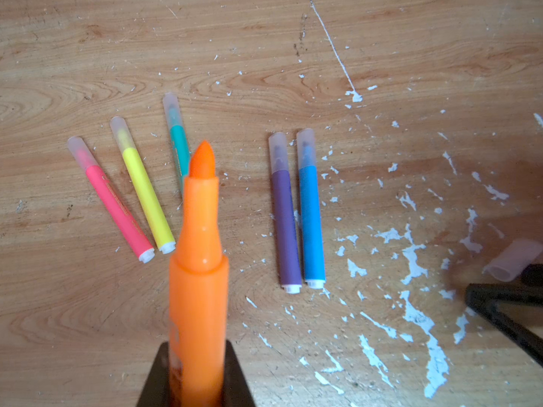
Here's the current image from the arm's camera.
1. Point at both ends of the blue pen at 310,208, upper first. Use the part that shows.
305,128 and 315,288
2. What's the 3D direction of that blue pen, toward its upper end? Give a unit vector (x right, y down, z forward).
(-0.02, -0.95, 0.30)
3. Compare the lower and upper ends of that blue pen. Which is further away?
Upper
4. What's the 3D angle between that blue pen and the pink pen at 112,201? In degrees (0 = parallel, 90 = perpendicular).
41°
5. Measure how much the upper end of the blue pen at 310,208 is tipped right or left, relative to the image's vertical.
Left by 3°
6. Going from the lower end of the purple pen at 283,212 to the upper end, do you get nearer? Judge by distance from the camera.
No
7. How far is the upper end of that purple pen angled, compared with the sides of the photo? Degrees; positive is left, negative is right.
6
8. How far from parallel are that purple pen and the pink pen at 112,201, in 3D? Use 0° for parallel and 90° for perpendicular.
37°
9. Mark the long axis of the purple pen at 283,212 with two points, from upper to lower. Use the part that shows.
275,133 and 292,293
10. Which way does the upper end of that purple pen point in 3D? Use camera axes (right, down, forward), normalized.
(-0.09, -0.95, 0.29)
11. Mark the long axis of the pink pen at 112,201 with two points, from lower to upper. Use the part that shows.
150,260 and 71,137
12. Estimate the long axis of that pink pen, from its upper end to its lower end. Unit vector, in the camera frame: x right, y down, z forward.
(0.65, 0.75, -0.09)
